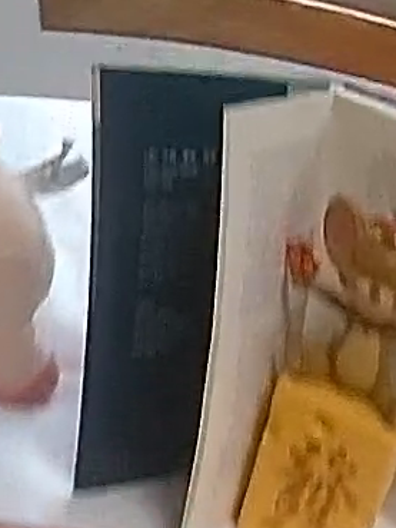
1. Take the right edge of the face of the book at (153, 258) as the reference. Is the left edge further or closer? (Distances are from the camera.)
Closer.
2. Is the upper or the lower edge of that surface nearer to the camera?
The upper edge.
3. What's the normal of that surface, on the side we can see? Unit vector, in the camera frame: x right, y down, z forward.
x=0.45, y=0.37, z=-0.81
